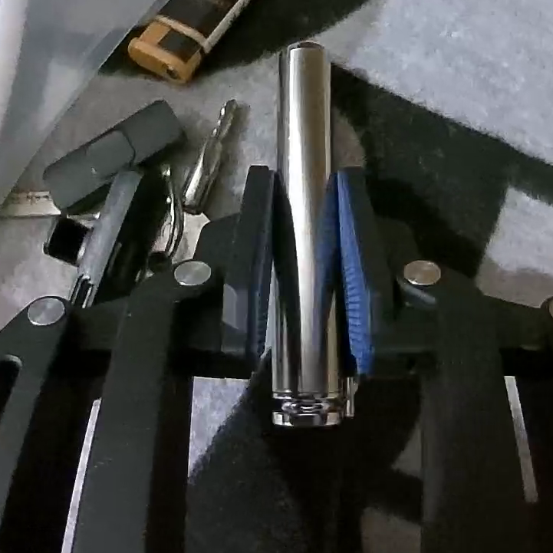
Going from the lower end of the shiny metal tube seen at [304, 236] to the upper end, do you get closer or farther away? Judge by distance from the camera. Farther away.
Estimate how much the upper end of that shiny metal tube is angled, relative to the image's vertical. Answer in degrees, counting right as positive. -2
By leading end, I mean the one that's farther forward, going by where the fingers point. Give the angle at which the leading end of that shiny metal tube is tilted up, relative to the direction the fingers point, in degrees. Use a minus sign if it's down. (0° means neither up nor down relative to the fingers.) 37
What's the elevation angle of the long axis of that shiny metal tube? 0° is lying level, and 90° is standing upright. 2 deg.
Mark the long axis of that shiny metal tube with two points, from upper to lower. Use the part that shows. [299, 43] and [309, 427]
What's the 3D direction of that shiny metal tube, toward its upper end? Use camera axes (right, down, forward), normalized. [0.00, -0.97, 0.23]
